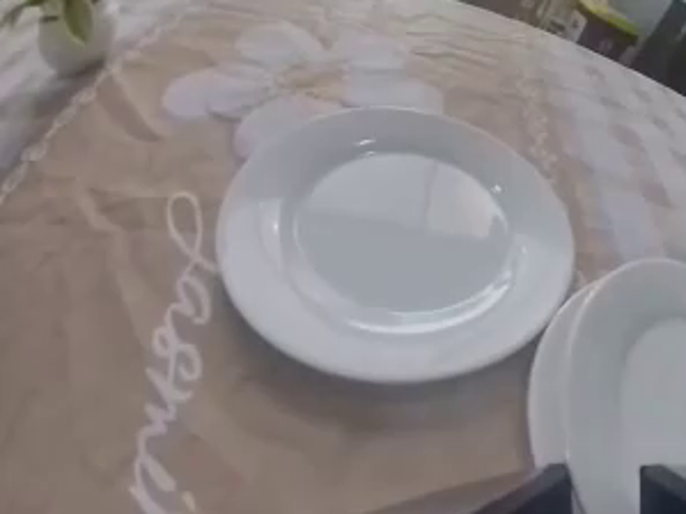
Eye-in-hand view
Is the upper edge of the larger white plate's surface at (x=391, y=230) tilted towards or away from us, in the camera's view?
Away.
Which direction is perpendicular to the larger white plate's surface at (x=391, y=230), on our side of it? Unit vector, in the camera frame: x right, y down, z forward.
[-0.10, -0.61, -0.79]
